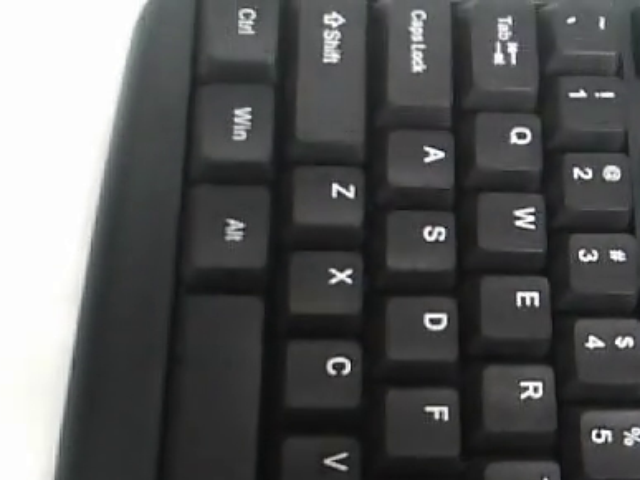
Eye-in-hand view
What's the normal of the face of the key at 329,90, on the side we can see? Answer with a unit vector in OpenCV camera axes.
(-0.06, -0.42, -0.91)
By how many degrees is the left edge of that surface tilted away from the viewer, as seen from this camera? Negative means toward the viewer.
3
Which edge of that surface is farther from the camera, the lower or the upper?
Upper
